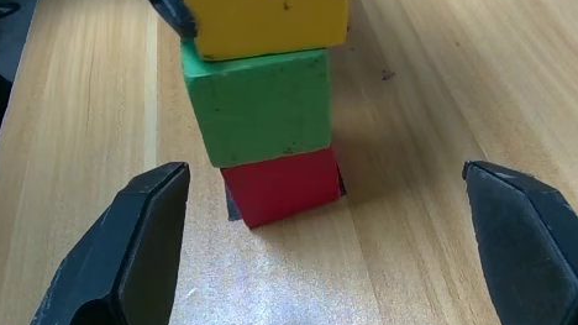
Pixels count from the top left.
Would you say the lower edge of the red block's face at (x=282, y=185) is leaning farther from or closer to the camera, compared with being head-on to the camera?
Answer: farther
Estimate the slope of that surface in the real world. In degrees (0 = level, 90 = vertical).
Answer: 89 degrees
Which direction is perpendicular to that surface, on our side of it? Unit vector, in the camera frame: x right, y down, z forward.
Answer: (0.26, 0.72, -0.64)
